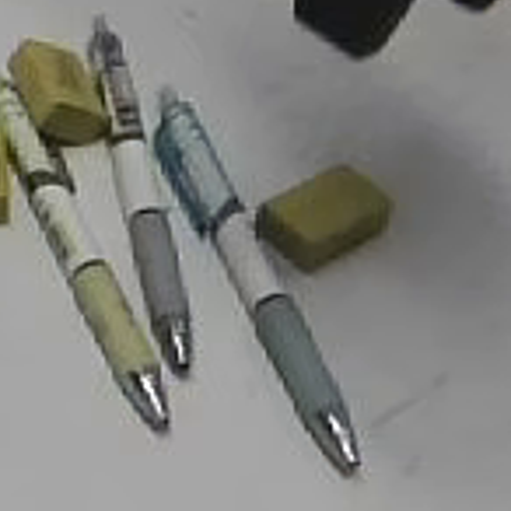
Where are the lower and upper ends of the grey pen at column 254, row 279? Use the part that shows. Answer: column 356, row 470 and column 155, row 93
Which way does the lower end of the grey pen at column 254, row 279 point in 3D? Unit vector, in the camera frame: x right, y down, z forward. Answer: [0.37, 0.71, -0.60]
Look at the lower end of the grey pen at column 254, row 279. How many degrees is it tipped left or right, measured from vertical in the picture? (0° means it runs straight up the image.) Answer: right by 28°
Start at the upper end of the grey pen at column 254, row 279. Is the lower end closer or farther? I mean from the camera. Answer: closer
